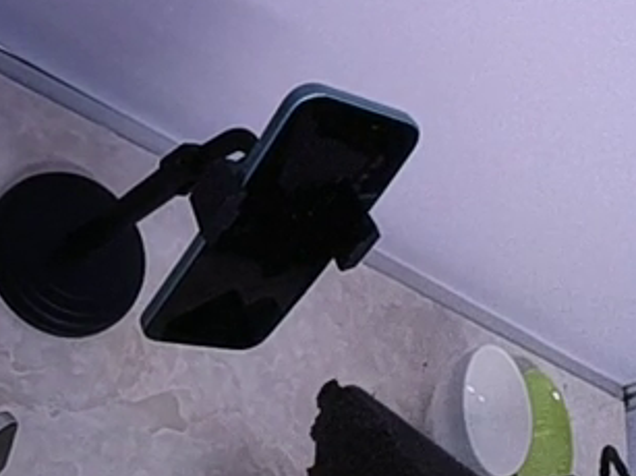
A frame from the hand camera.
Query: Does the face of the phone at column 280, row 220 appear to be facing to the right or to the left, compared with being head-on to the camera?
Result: right
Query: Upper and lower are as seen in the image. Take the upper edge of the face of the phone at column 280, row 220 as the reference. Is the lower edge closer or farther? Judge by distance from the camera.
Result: farther
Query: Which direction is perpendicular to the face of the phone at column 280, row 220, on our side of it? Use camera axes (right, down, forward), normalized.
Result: (0.37, 0.69, -0.62)
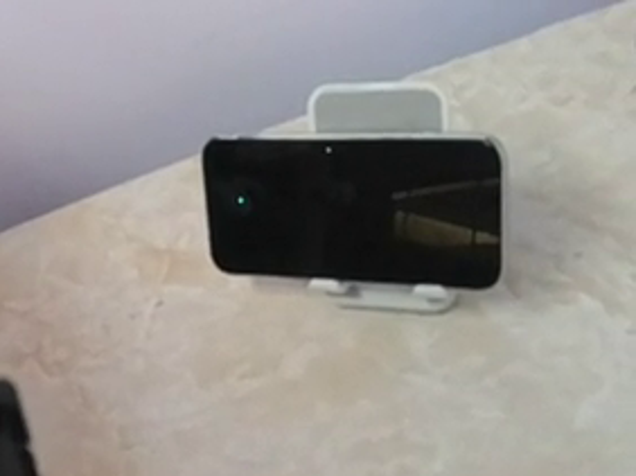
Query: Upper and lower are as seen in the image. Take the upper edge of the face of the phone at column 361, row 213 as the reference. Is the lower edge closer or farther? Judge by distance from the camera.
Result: farther
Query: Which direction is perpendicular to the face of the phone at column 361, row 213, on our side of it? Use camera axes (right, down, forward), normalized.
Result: (-0.34, 0.31, -0.89)
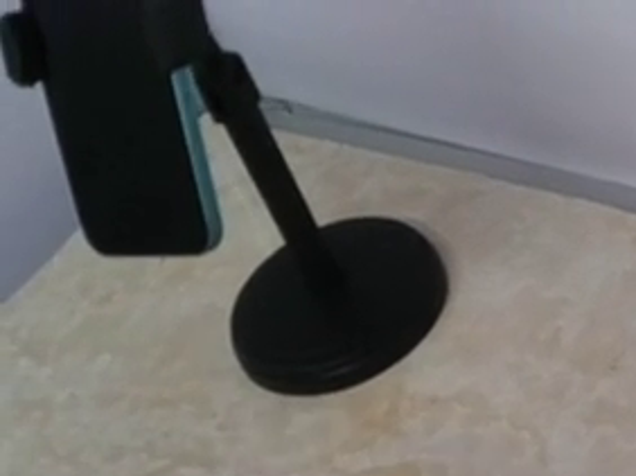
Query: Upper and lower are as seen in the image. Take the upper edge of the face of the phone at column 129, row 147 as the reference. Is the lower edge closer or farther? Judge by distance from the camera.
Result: farther
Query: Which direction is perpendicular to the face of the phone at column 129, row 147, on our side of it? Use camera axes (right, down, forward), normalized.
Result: (-0.58, 0.35, -0.73)
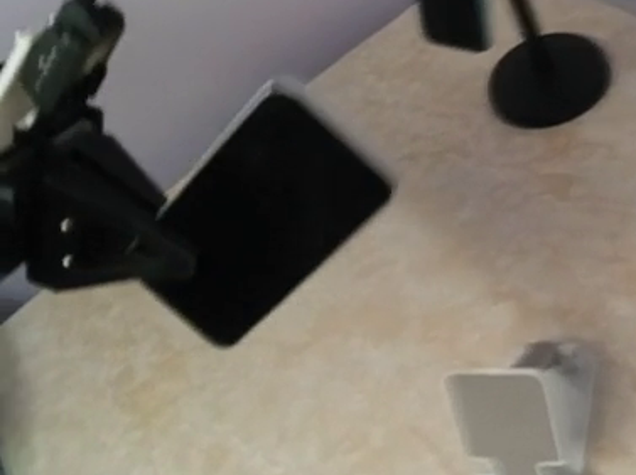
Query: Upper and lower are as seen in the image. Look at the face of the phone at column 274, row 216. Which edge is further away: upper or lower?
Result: lower
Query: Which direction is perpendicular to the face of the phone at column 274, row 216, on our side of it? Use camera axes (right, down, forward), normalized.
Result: (-0.34, 0.51, -0.79)
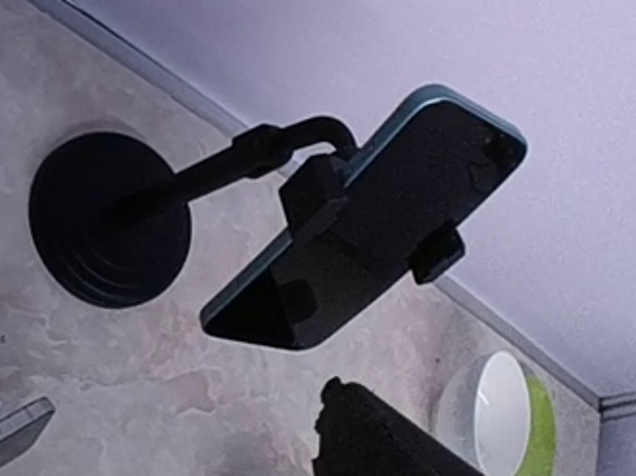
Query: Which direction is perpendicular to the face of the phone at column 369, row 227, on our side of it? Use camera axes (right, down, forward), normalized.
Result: (0.28, 0.76, -0.58)
